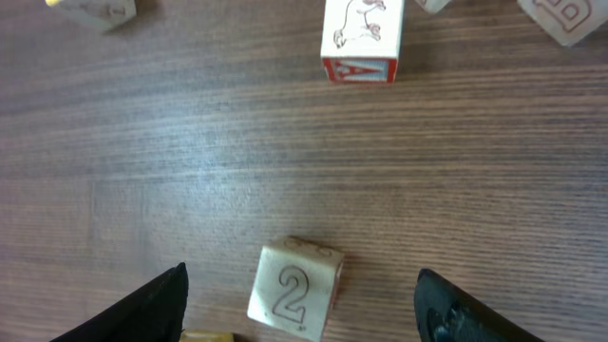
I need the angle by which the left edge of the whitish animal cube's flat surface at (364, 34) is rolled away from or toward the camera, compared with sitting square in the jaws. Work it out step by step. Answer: Normal (right, down, forward): (-0.23, -0.05, -0.97)
Line between the fingertips: (1.00, 0.01, 0.00)
Result: away from the camera by 14°
